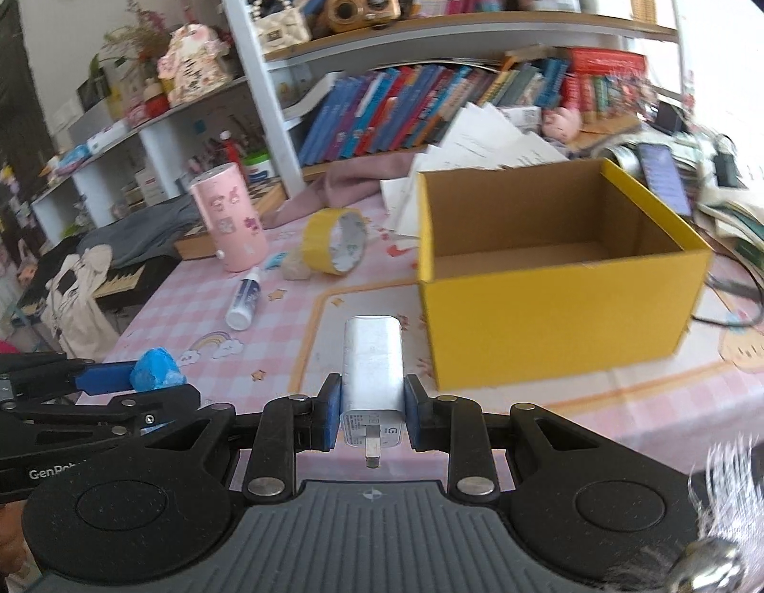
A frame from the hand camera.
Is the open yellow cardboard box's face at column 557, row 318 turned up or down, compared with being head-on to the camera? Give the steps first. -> Normal (right, down, forward): x=-0.07, y=0.64, z=-0.77
Result: Down
